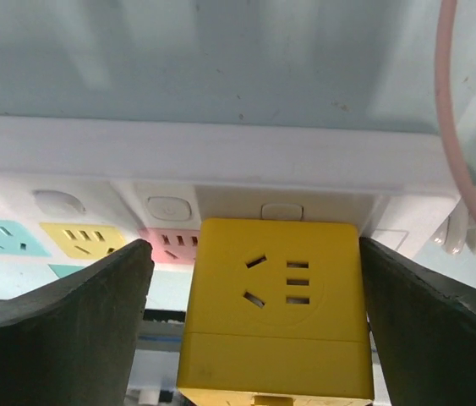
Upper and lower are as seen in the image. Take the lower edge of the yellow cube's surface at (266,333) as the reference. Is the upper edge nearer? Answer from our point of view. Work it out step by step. Normal (right, down, forward): (-0.05, -0.56, -0.83)
Result: no
